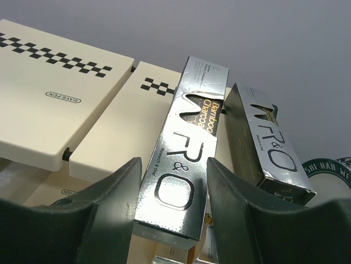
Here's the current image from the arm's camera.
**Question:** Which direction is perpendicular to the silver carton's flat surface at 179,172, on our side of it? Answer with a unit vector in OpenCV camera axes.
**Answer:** x=0.20, y=-0.62, z=-0.76

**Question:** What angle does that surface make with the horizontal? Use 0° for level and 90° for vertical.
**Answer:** 12°

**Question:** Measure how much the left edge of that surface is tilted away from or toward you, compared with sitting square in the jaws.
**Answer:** Toward by 12°

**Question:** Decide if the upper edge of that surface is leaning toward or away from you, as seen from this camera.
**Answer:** Away

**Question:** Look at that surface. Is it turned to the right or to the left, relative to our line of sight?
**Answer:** Right

